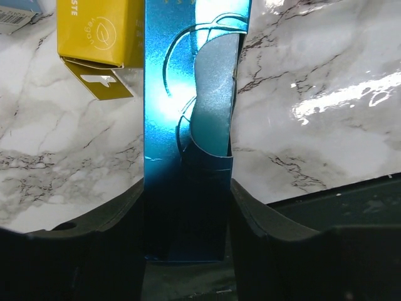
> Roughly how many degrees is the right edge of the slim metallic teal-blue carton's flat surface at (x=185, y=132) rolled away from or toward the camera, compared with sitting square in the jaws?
2 degrees away
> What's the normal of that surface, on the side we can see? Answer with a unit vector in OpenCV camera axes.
(0.02, 0.20, -0.98)
